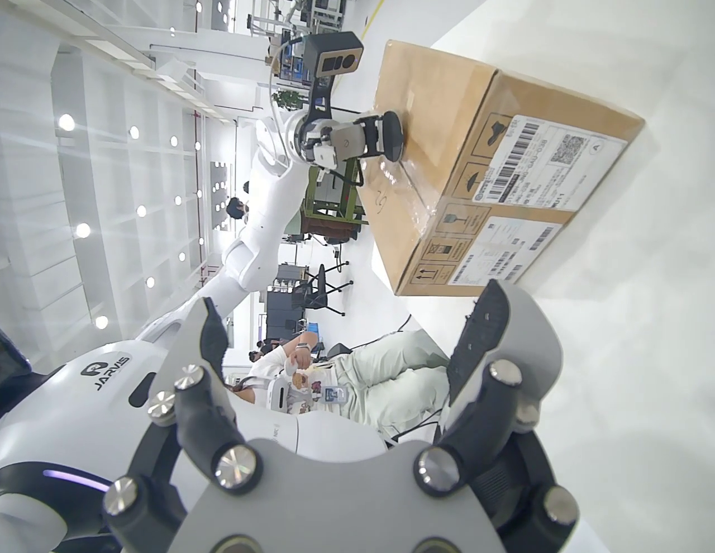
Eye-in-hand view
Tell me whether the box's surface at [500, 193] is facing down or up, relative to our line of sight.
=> down
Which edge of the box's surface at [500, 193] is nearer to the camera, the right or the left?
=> the left edge
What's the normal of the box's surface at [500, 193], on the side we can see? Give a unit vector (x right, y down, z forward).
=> [0.10, 0.70, -0.71]
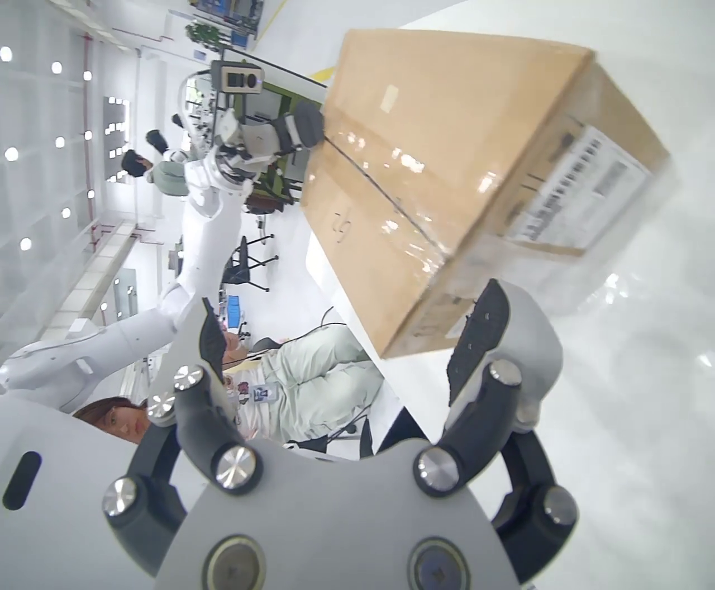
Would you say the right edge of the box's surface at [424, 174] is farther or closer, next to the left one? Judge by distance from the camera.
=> closer
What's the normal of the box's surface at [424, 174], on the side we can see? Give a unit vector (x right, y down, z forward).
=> [-0.85, 0.01, -0.53]
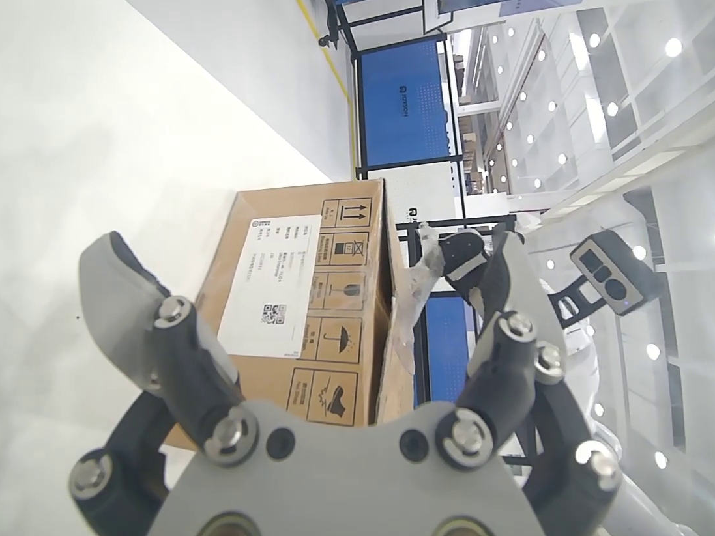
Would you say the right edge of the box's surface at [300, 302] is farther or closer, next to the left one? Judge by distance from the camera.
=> closer
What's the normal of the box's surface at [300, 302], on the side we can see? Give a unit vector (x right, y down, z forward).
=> [-0.24, -0.30, -0.93]
